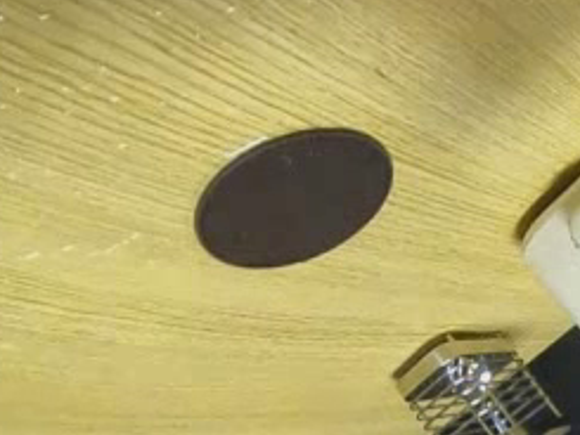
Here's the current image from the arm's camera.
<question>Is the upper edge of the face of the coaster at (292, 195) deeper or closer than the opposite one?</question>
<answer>closer</answer>
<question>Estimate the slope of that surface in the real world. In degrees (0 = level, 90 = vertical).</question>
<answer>0°</answer>
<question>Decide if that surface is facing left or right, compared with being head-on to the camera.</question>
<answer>right</answer>
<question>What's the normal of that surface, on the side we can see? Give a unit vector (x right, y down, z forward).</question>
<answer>x=0.34, y=0.76, z=-0.55</answer>
